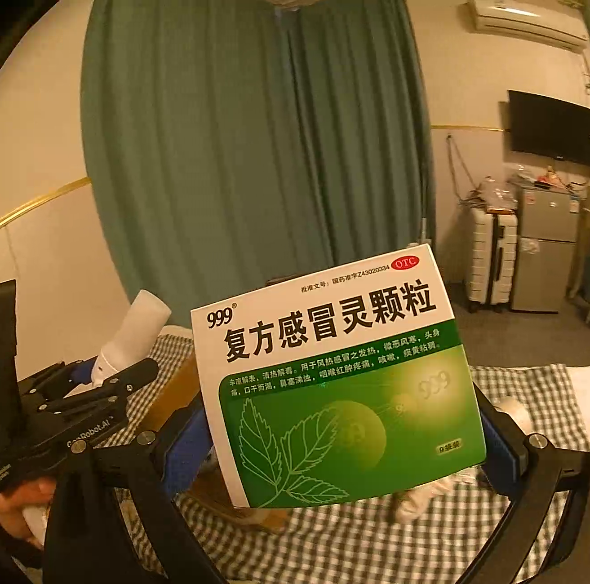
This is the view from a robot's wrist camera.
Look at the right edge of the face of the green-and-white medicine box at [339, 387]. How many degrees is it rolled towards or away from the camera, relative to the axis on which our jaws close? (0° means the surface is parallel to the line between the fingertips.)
towards by 6 degrees
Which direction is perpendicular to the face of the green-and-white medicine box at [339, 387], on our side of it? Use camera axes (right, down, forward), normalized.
x=-0.27, y=-0.33, z=-0.90
